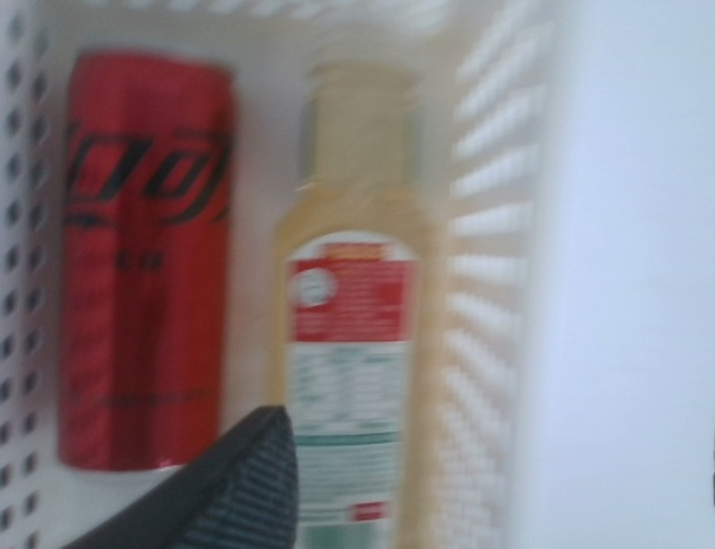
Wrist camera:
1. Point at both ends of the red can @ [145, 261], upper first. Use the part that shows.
[150, 53] and [139, 469]
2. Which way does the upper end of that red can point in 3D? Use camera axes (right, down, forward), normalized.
[0.04, -1.00, -0.05]
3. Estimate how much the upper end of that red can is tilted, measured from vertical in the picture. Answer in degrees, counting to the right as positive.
1
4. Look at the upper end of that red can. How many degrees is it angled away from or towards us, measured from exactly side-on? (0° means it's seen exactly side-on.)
towards by 3 degrees
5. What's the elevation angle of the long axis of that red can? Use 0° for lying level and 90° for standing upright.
3 degrees
